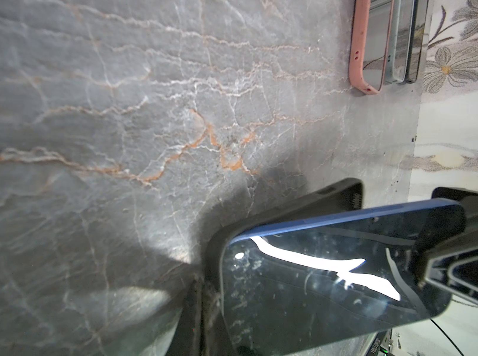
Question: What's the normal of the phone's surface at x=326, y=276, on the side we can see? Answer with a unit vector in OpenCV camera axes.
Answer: [0.40, 0.16, -0.90]

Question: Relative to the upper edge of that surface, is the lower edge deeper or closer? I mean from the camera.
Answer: Deeper.

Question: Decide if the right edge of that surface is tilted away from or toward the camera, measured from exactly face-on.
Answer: Away.

